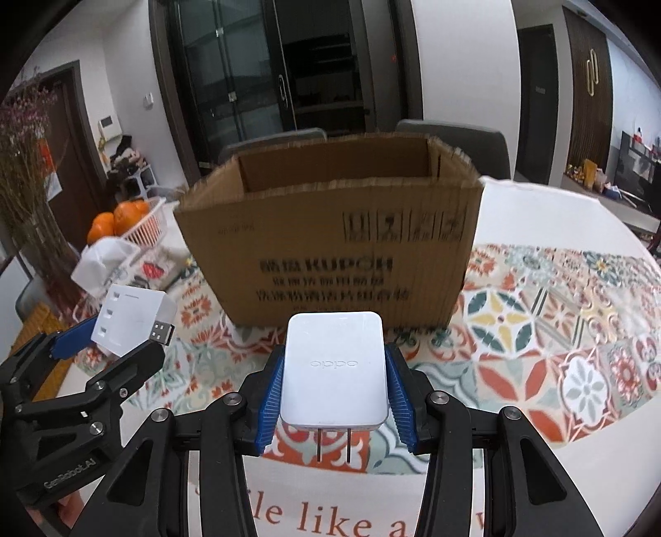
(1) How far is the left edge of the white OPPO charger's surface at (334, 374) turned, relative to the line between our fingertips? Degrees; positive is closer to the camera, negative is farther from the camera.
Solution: -6
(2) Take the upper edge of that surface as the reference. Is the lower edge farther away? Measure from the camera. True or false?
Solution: False
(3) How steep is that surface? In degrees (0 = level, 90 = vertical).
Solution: 12 deg
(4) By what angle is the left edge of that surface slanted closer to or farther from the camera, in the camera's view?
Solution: 5 deg farther
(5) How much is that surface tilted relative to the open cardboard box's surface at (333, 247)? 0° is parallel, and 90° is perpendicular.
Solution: 79 deg
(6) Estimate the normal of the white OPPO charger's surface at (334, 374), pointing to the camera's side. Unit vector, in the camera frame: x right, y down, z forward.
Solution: x=-0.10, y=-0.61, z=-0.79
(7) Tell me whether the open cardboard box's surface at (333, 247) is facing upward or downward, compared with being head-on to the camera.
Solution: Down
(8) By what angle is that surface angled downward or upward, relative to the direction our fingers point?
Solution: 30 deg down
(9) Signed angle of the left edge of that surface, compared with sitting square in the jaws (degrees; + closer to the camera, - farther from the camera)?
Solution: -6
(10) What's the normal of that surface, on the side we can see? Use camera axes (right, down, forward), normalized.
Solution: x=-0.11, y=0.66, z=-0.74
